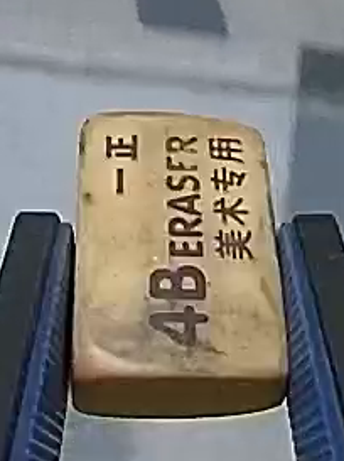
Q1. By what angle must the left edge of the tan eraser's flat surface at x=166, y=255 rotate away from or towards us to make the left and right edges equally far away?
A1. Turn it away from us by 1 degree

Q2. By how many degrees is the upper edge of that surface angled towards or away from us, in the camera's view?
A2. Away by 37 degrees

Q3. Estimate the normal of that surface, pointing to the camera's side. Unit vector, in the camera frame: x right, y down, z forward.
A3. x=0.01, y=-0.62, z=-0.79

